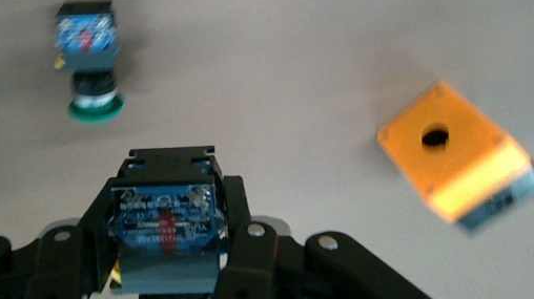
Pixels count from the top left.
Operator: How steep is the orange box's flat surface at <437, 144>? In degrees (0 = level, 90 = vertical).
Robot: 90 degrees
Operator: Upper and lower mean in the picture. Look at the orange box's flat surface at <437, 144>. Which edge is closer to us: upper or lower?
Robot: the lower edge
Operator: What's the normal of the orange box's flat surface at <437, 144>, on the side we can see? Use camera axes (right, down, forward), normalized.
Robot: x=-0.66, y=-0.43, z=-0.62
